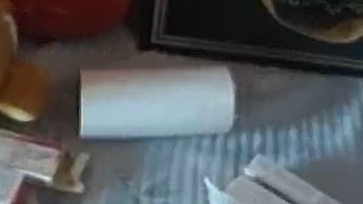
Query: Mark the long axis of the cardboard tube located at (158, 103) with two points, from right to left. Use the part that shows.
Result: (235, 101) and (81, 105)
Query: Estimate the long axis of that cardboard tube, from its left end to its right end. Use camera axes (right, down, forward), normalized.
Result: (0.98, -0.03, 0.18)
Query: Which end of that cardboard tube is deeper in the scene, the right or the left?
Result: the right end
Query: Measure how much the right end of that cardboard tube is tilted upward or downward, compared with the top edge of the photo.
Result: upward by 2 deg
